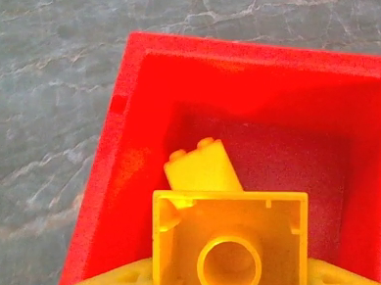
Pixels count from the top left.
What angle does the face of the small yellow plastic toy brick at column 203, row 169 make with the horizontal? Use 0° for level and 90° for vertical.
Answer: 6°.
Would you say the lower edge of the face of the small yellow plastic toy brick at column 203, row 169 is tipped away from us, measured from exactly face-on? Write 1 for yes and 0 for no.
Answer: 0
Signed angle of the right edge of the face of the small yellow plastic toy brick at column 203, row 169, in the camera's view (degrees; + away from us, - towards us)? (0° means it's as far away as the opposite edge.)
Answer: -5
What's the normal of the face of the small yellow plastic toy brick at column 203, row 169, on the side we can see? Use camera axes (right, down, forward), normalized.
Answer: [-0.11, -0.28, -0.95]
